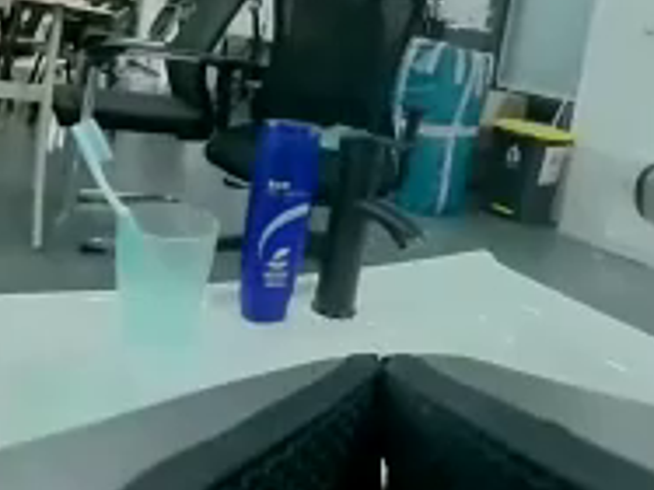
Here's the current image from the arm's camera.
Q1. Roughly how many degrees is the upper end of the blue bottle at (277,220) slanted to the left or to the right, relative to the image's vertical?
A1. 9° right

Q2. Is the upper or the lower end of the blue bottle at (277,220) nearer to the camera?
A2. Upper

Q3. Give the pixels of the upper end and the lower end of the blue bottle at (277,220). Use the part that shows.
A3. (293,122) and (262,321)

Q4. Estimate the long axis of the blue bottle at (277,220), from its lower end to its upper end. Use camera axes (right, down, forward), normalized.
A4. [0.16, -0.93, -0.33]

